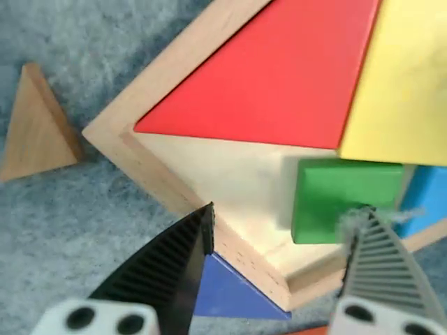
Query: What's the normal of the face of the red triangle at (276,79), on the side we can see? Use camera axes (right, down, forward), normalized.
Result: x=-0.05, y=0.48, z=-0.88
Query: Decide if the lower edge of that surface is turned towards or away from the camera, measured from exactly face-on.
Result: Away
